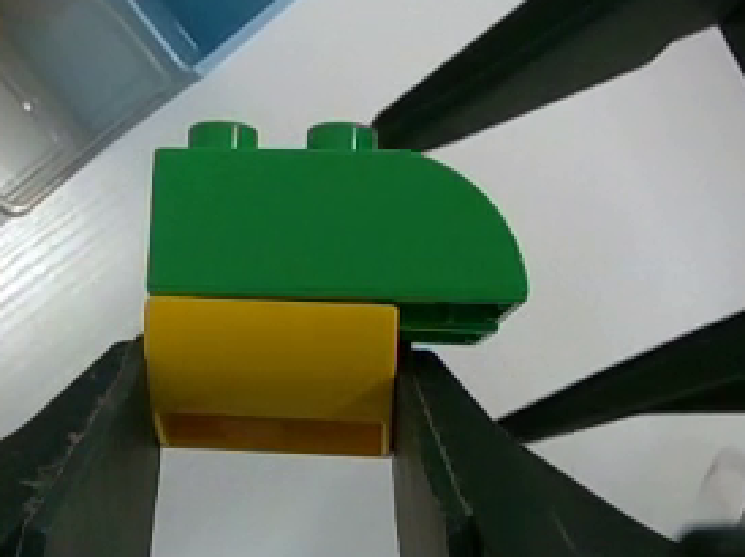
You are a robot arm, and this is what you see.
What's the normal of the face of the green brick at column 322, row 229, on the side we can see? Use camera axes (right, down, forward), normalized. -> [0.00, -0.16, -0.99]
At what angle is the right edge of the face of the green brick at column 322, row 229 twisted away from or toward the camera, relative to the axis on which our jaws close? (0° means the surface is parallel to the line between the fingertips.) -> Toward the camera by 3°.
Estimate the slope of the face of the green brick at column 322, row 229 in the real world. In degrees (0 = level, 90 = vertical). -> 40°.
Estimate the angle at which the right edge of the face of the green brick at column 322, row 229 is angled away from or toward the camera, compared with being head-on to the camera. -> Toward the camera by 3°.
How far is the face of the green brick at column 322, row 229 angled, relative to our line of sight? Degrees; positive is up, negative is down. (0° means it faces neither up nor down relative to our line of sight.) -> 12
